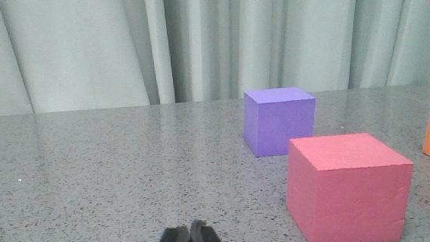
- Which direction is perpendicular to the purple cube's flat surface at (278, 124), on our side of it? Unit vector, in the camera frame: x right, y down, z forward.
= [0.15, 0.29, -0.94]
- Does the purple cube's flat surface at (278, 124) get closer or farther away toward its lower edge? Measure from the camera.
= farther away
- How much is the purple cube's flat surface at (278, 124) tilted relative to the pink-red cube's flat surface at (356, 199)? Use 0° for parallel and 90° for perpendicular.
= 3 degrees
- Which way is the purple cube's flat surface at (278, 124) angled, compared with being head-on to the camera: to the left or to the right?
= to the right
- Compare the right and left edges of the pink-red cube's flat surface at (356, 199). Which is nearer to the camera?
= the left edge
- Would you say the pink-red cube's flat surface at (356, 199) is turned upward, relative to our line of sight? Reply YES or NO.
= NO
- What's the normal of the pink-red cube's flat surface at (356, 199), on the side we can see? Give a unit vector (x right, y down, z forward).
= [0.10, 0.28, -0.96]
